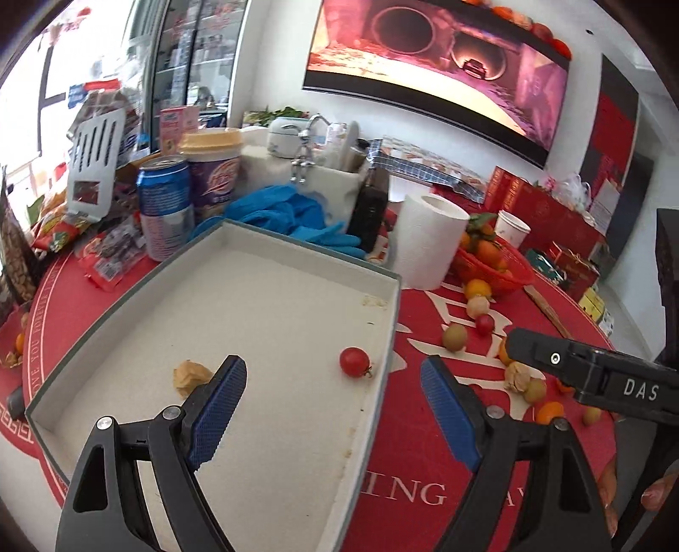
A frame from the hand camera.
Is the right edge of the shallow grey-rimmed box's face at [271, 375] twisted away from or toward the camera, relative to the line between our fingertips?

Away from the camera

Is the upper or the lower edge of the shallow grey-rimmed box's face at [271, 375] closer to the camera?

The lower edge

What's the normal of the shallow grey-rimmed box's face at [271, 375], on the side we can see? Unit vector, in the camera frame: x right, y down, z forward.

x=0.20, y=-0.78, z=-0.59

